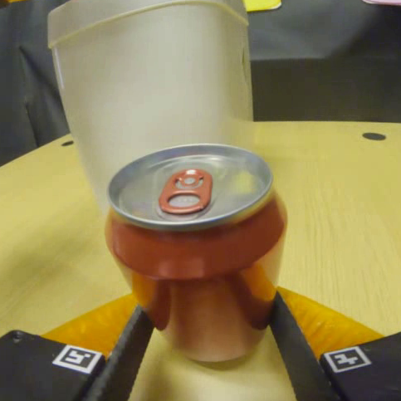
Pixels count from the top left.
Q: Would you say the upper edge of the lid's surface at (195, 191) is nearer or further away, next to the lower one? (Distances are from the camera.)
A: further away
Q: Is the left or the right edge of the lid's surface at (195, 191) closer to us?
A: right
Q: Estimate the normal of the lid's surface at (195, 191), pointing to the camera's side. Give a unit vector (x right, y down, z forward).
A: x=-0.12, y=-0.77, z=-0.63
